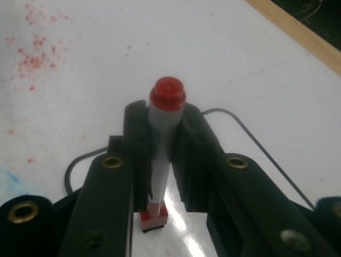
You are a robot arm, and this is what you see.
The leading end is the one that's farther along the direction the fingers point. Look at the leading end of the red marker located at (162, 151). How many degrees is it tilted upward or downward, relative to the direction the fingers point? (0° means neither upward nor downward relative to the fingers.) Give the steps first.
Ends: lower (154, 232); upper (168, 77)
Axis, upper to lower (right, down, forward): [-0.09, 0.77, 0.64]
Fingers: [-0.12, -0.34, 0.93]
Result: Down by 70 deg.
